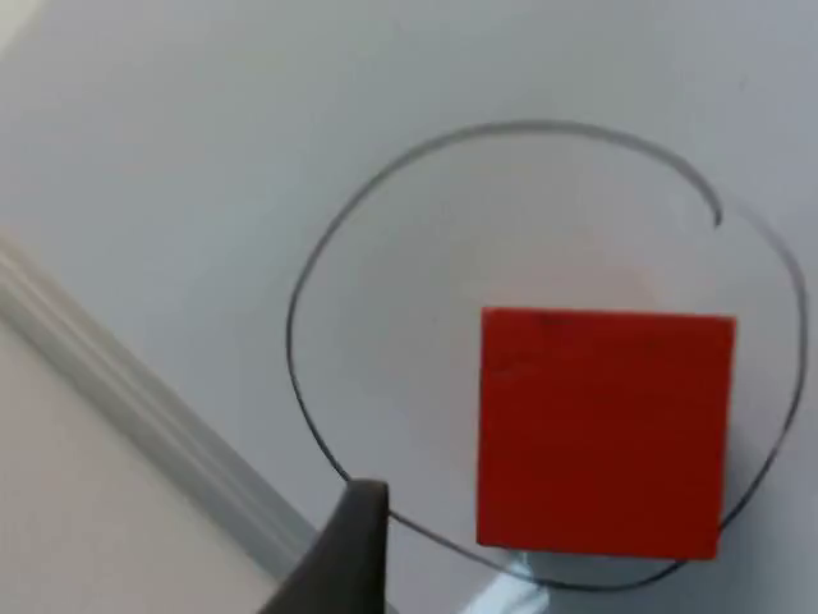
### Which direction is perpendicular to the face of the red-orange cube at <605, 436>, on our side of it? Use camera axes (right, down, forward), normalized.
x=-0.12, y=0.10, z=-0.99

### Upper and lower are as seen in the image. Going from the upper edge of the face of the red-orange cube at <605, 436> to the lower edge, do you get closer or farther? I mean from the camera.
Farther

